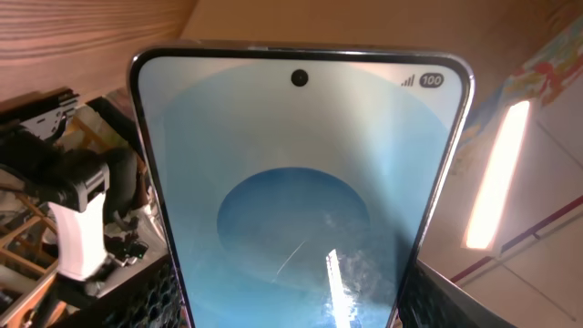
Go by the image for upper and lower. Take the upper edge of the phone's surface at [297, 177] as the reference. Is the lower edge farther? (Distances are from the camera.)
Yes
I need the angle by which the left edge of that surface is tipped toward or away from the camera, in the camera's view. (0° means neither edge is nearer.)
Away from the camera by 1 degree
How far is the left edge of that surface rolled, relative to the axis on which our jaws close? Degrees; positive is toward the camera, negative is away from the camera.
-1
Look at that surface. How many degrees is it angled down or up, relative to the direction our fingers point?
Up by 1 degree
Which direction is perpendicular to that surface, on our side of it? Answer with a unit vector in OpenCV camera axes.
x=-0.03, y=0.42, z=-0.91
